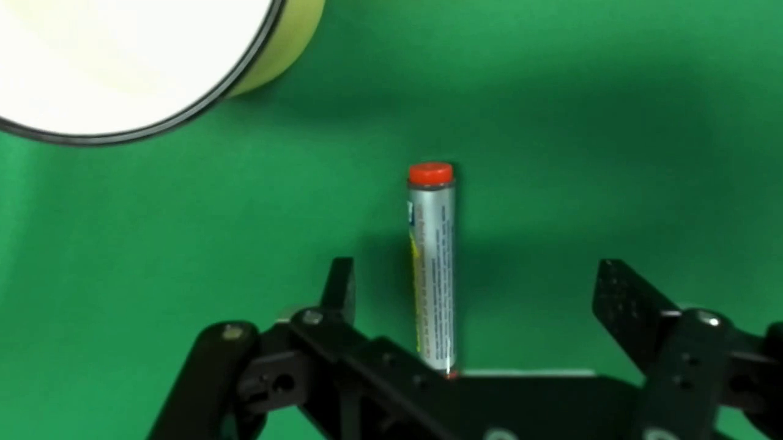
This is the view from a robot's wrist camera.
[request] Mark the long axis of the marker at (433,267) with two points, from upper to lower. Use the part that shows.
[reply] (428,162) and (438,377)
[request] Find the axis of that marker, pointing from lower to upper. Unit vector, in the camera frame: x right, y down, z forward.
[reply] (-0.07, -0.93, -0.35)
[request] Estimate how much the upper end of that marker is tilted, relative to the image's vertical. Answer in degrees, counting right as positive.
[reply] -3
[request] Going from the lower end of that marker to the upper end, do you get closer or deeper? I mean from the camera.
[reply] Closer
